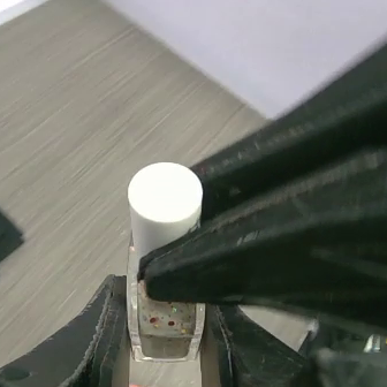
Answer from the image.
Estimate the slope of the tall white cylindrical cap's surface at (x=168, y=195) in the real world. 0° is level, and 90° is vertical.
11 degrees.

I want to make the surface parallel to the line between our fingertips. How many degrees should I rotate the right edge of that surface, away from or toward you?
Turn it 8 degrees toward me.

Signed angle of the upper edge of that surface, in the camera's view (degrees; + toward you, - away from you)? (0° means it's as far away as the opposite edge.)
-26

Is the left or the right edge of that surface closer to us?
The left edge.

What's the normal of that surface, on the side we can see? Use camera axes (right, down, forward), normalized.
[0.19, -0.44, -0.88]

